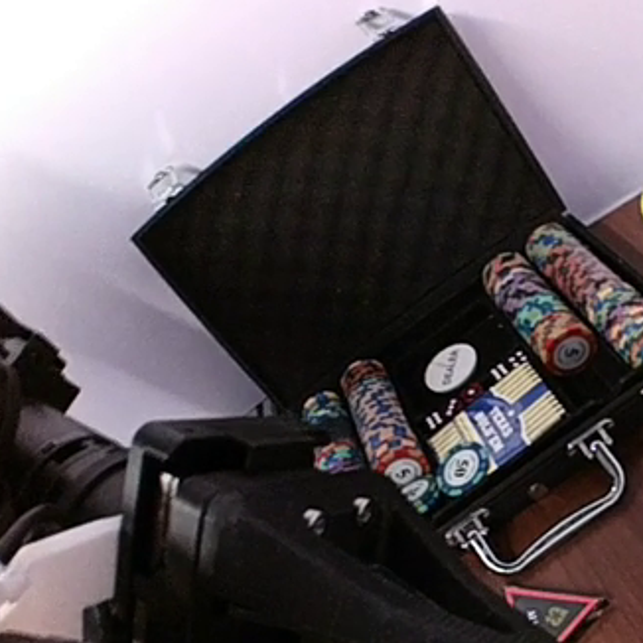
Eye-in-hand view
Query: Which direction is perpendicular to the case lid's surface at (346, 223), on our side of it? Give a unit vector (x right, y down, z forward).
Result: (0.01, 0.29, -0.96)
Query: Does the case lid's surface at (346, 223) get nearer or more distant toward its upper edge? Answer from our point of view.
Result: nearer
